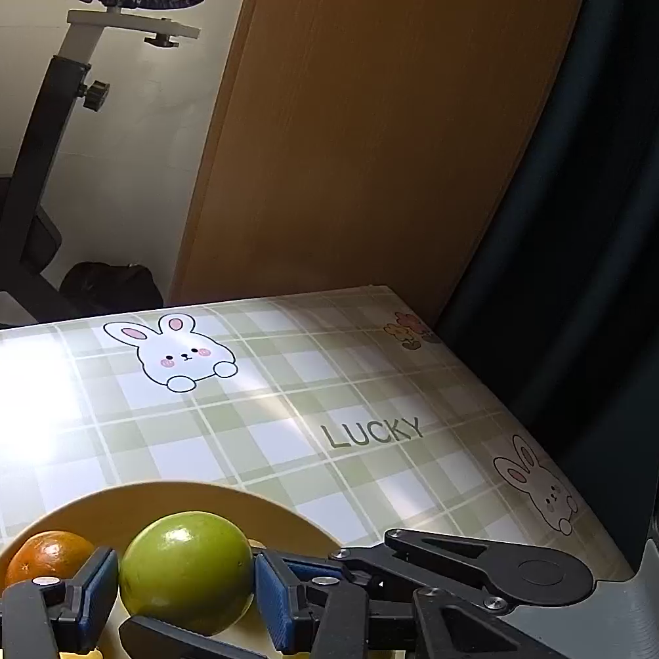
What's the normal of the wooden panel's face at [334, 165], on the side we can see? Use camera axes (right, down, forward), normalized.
[0.15, 0.58, -0.80]
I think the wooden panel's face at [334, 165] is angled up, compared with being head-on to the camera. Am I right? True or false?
false
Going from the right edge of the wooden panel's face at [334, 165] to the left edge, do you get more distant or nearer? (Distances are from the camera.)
nearer
